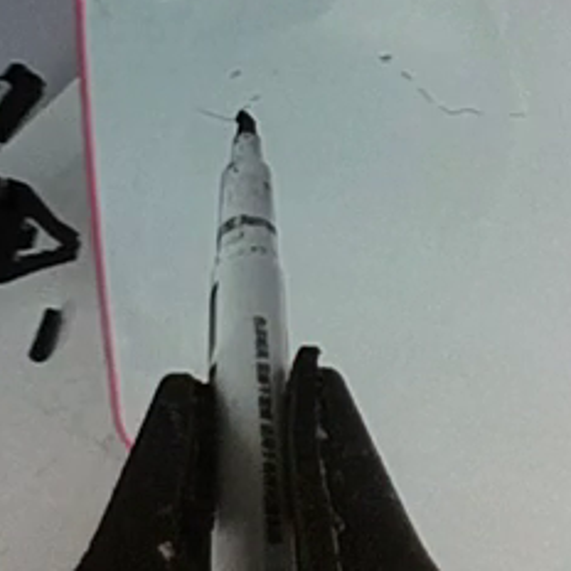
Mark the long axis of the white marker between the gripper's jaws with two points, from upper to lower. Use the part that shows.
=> (253, 112) and (247, 570)
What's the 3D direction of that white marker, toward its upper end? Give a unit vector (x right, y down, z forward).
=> x=-0.02, y=-0.75, z=0.66
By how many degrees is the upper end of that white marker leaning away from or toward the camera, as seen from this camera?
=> Away by 41 degrees.
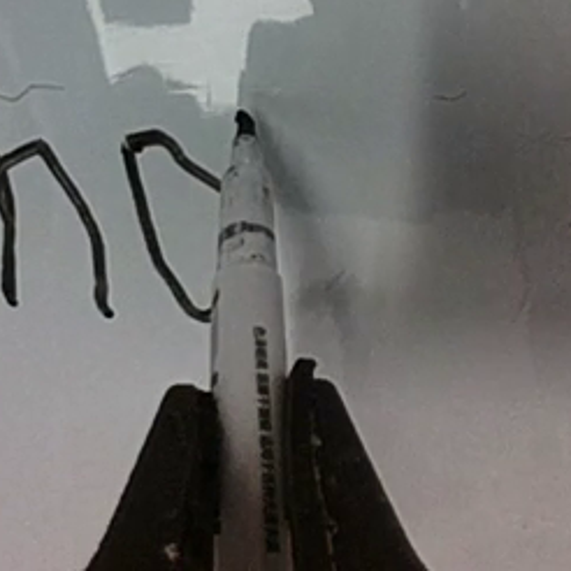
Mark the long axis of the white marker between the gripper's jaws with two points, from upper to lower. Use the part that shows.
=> (246, 112) and (250, 570)
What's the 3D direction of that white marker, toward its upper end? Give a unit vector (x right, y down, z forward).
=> x=-0.04, y=-0.66, z=0.75
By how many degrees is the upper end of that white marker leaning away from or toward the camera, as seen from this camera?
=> Away by 49 degrees.
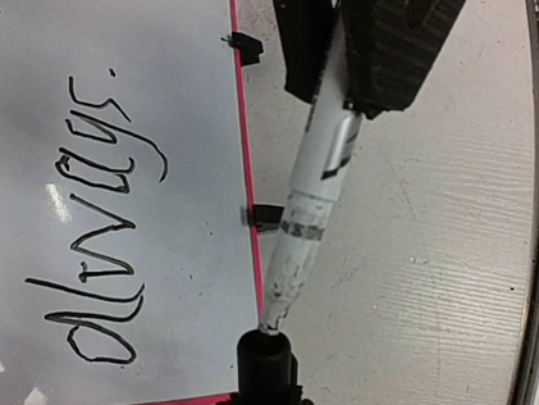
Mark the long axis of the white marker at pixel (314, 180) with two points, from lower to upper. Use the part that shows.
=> (272, 335) and (351, 25)
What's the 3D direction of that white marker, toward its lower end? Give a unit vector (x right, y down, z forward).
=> x=-0.23, y=0.95, z=0.18
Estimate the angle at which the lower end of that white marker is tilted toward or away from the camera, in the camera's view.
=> Away by 7 degrees.
